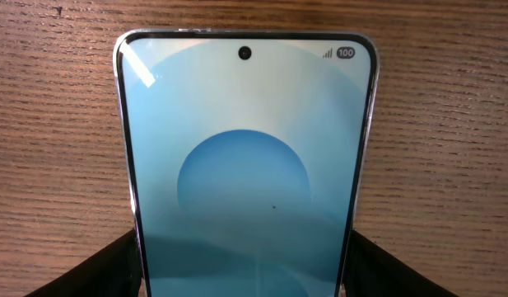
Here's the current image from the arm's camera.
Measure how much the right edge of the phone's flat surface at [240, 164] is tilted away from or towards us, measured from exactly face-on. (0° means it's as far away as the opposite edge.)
Away from us by 1 deg.

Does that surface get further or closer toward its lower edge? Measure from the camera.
Further.

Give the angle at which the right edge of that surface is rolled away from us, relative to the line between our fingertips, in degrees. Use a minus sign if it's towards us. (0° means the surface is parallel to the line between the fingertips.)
2

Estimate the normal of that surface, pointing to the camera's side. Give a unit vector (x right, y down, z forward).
x=0.06, y=0.30, z=-0.95

